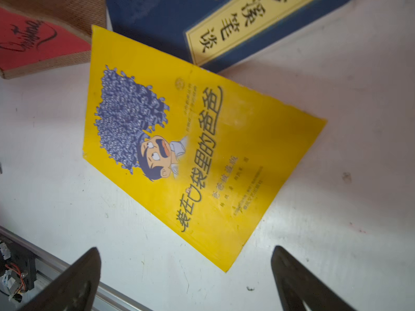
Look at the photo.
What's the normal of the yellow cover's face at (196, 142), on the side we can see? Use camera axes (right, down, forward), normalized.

x=-0.32, y=0.21, z=-0.92

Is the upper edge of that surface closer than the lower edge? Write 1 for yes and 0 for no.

1

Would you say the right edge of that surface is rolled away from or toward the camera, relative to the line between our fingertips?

toward

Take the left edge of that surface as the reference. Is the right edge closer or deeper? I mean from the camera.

closer

